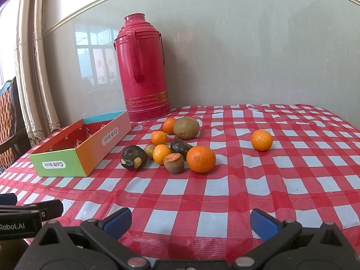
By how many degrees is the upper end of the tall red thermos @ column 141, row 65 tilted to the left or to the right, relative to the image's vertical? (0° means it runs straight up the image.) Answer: Left by 8 degrees
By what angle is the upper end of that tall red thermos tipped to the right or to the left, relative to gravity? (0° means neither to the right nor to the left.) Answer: Right by 1 degree
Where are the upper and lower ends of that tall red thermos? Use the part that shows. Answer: column 135, row 13 and column 150, row 119
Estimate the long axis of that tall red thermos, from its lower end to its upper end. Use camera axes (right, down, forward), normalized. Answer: x=-0.12, y=-0.92, z=-0.38
